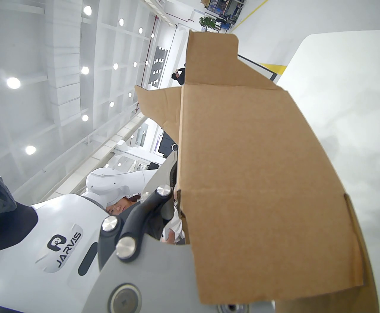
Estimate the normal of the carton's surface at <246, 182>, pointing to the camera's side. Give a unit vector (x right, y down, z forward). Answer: x=0.05, y=-0.51, z=-0.86
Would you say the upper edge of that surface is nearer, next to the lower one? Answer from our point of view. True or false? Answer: false
